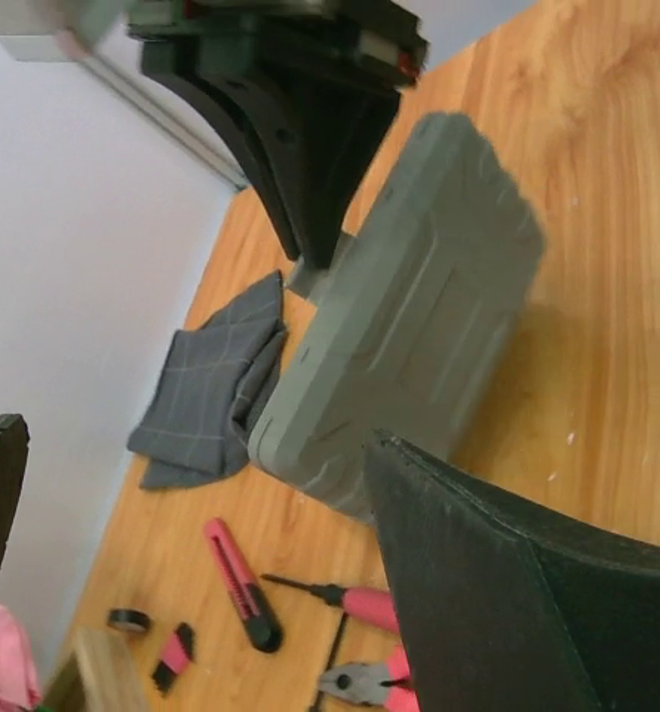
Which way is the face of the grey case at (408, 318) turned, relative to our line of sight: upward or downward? down
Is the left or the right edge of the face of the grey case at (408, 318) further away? right
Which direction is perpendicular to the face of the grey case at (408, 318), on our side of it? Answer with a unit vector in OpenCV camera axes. x=0.66, y=0.19, z=-0.73
